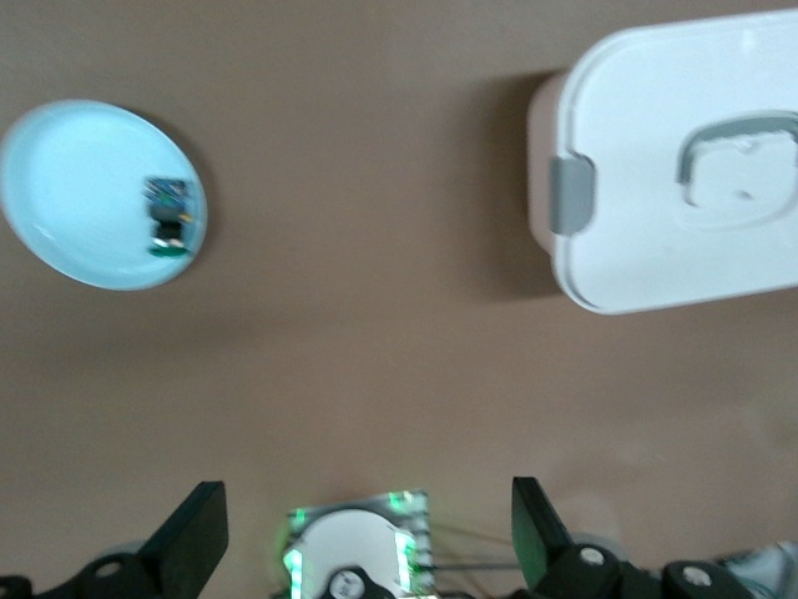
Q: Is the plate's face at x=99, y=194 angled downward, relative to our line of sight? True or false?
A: True.
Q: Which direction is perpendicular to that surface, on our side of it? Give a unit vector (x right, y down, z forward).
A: x=0.13, y=0.35, z=-0.93
